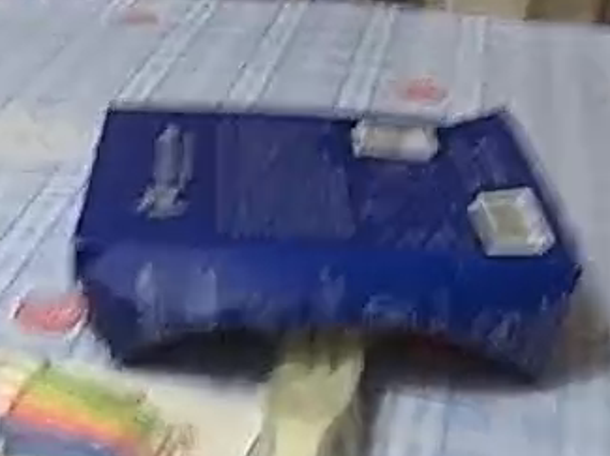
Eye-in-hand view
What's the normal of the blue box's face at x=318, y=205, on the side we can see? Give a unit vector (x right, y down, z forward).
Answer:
x=0.05, y=-0.89, z=-0.45
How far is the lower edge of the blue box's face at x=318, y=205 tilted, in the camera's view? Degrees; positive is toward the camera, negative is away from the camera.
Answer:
65
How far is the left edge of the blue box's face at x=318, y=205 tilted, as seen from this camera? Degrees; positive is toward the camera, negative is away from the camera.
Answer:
7
